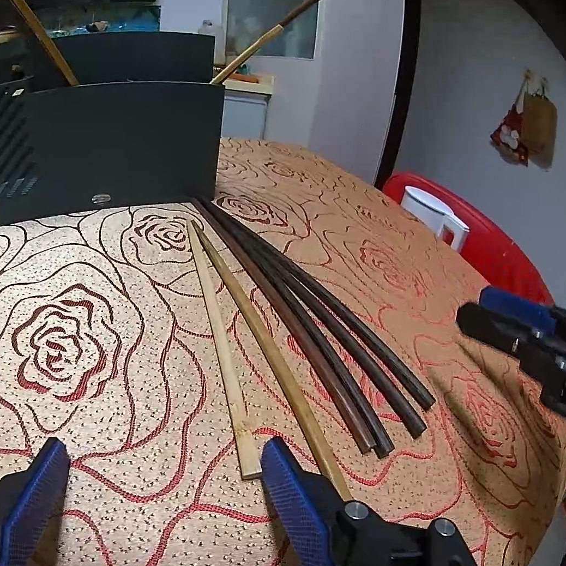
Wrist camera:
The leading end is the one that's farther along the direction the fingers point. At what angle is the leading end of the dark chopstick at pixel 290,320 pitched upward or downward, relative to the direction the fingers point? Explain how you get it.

Ends: upper 195,200; lower 370,450
Axis, lower to upper (right, down, forward): x=-0.48, y=-0.59, z=0.65
Fingers: x=-0.36, y=-0.05, z=0.93
Result: Upward by 34°.

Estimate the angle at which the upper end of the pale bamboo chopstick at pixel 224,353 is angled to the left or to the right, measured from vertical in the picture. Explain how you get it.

Ends: upper 191,229; lower 251,479
Result: To the left by 14°.

